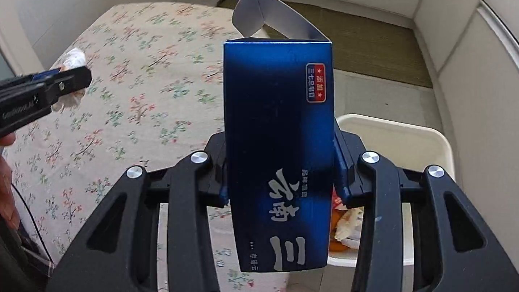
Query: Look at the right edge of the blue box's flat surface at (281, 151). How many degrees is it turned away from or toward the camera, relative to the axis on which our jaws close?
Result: 3° away from the camera
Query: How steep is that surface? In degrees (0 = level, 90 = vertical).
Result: 37°
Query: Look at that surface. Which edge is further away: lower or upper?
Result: The lower edge
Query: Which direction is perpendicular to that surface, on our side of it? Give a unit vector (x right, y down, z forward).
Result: [-0.06, 0.23, -0.97]
